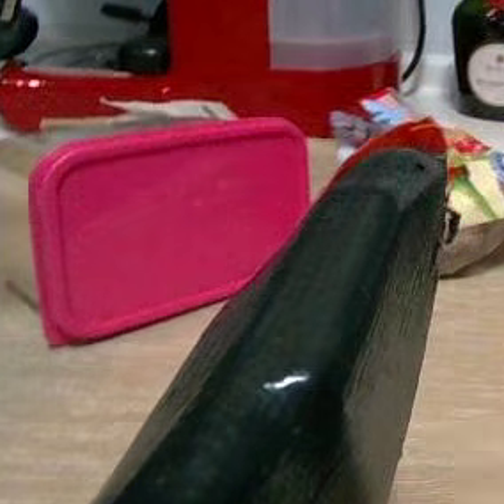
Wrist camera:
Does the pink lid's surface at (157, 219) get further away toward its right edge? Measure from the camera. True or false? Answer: true
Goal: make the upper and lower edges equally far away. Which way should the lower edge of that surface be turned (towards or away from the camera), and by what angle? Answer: turn it towards the camera by 10°
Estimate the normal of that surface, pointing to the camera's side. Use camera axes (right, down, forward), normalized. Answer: x=0.53, y=0.19, z=-0.83
